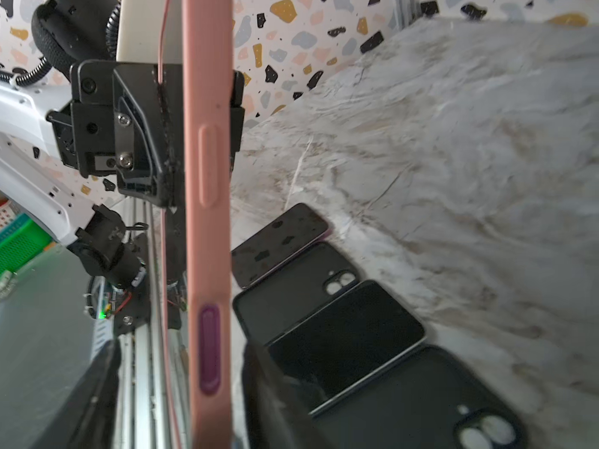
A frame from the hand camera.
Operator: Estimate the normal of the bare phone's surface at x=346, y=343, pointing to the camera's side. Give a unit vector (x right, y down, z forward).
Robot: (-0.29, -0.61, -0.74)
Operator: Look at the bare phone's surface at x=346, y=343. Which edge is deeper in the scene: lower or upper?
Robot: The upper edge
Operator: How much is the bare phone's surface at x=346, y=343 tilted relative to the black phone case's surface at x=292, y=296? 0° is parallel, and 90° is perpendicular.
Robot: 2 deg
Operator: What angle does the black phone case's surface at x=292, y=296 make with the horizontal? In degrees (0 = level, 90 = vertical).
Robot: 0 deg
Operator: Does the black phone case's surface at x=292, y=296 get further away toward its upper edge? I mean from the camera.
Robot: Yes
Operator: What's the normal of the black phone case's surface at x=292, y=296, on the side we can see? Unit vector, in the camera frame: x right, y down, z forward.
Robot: (-0.26, -0.63, -0.73)
